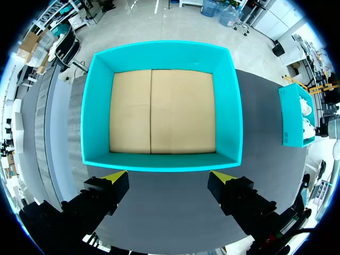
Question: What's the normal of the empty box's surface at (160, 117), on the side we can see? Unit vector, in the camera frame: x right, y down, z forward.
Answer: x=0.02, y=-0.03, z=-1.00

